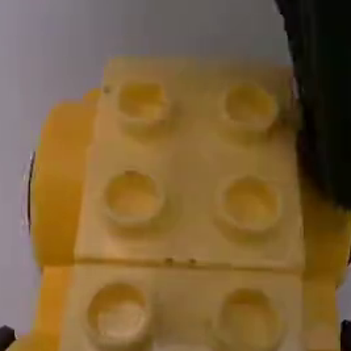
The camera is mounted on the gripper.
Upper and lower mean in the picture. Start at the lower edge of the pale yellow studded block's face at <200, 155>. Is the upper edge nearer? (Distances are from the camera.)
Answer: no
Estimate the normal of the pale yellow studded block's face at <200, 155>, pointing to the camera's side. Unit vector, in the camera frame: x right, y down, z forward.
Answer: x=-0.02, y=-0.50, z=-0.86
